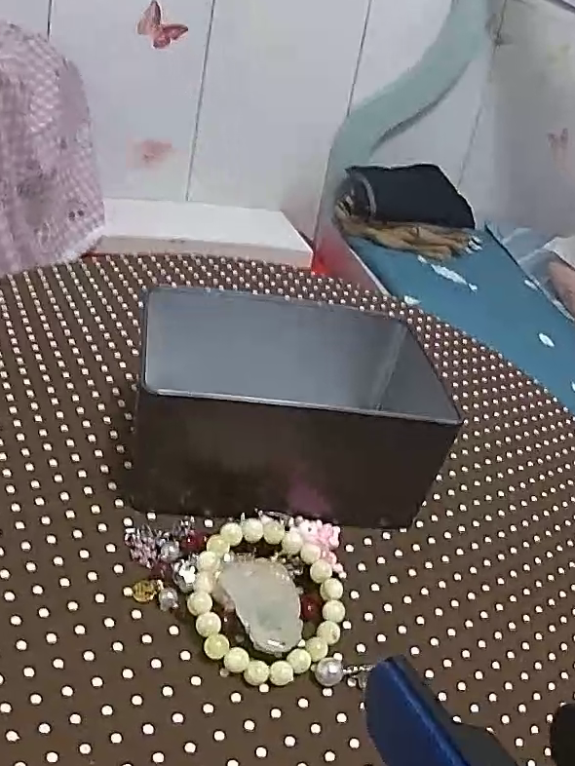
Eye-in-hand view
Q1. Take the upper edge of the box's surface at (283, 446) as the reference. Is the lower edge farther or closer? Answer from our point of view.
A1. farther

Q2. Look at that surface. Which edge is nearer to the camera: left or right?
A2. left

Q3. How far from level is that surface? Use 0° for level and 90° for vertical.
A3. 90 deg

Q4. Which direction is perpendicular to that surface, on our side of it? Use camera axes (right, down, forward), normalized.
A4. [0.15, 0.57, -0.81]

